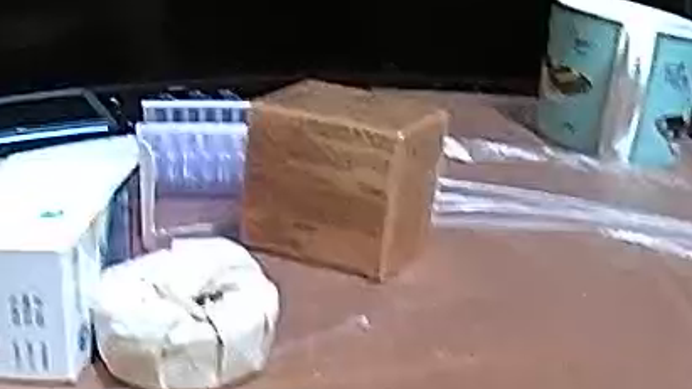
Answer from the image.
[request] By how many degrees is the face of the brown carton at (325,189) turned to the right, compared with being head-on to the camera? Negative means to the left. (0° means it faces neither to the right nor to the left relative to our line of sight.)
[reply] -26
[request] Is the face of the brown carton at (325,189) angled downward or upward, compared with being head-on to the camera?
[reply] down
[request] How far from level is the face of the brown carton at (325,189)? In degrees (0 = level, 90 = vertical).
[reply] 88 deg
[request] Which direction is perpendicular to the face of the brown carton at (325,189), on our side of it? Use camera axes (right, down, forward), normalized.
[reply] (-0.42, 0.25, -0.87)
